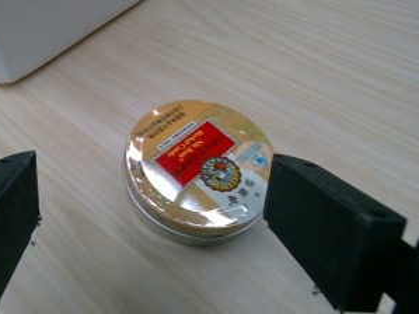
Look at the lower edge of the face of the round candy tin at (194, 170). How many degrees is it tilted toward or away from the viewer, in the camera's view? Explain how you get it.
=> Normal (right, down, forward): [0.21, -0.51, -0.83]
Result: toward the viewer by 29 degrees
